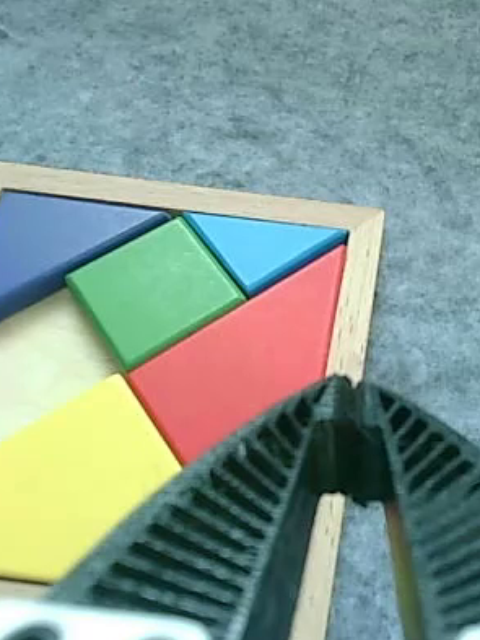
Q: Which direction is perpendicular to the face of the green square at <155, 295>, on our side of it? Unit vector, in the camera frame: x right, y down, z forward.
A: [-0.11, -0.50, -0.86]
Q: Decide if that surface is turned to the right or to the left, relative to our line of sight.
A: left
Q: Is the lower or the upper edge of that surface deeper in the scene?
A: upper
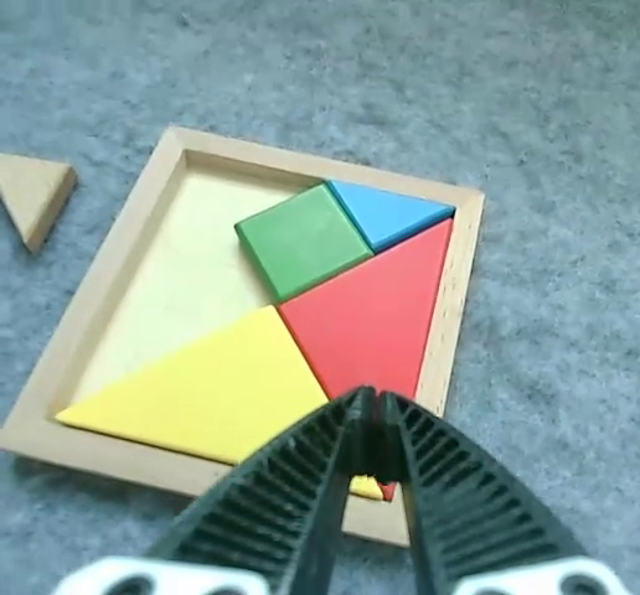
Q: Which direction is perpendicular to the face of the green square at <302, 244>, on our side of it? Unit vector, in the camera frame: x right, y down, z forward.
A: [-0.08, -0.46, -0.88]
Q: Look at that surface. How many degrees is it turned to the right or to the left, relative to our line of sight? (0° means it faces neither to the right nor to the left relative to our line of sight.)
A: 7 degrees left
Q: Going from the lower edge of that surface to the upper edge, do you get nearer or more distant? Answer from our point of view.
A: more distant
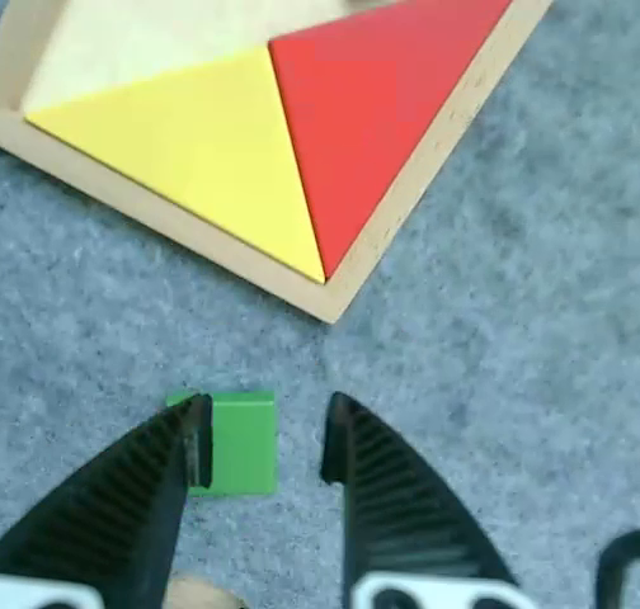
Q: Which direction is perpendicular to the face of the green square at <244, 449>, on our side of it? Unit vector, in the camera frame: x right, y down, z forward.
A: [0.15, 0.24, -0.96]
